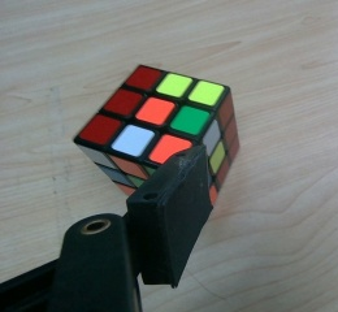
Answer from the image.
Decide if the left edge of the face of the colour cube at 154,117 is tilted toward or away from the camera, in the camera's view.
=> Away from the camera
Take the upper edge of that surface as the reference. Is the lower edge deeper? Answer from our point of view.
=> No
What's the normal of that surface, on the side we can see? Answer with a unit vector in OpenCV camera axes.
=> (-0.29, -0.52, -0.80)
